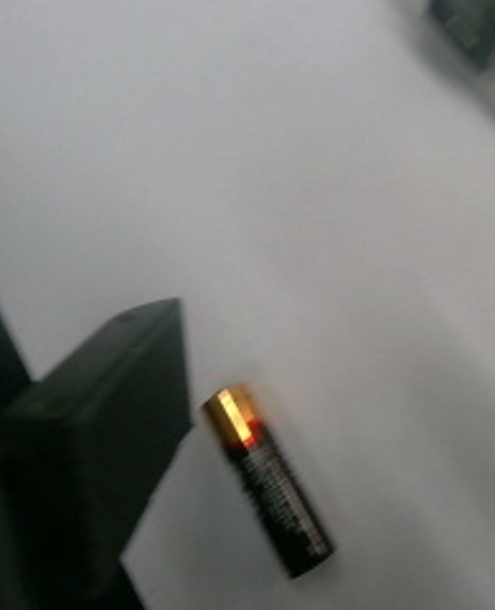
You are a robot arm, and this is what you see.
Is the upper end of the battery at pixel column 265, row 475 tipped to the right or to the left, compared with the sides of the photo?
Left.
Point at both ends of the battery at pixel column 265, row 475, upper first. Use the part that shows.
column 221, row 389 and column 313, row 567
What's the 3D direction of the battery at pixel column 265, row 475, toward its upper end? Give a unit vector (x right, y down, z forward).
x=-0.45, y=-0.84, z=0.32
